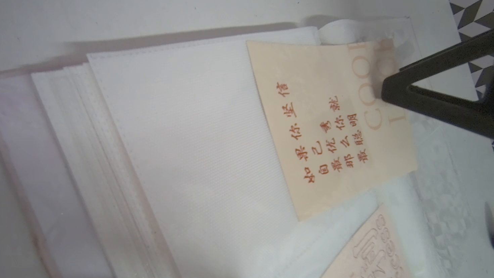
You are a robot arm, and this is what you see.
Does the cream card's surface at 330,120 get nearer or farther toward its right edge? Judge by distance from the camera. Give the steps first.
Normal (right, down, forward): [0.61, -0.26, -0.75]
Result: Farther
